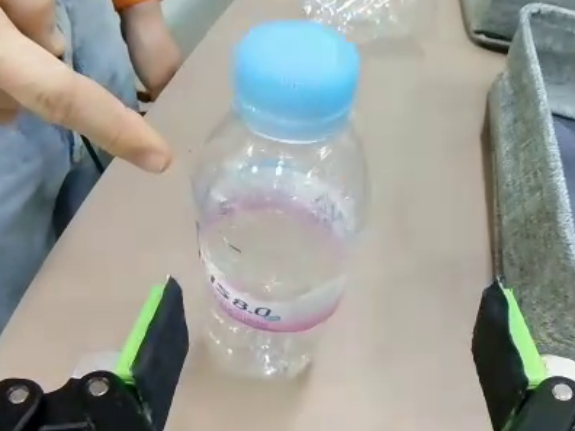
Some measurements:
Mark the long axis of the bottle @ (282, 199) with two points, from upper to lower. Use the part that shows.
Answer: (305, 21) and (261, 378)
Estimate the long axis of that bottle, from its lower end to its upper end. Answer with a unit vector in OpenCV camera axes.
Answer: (0.10, -0.74, -0.67)
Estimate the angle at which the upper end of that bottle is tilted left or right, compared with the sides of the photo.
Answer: 7° right.
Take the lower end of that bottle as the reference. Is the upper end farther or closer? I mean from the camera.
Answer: Closer.
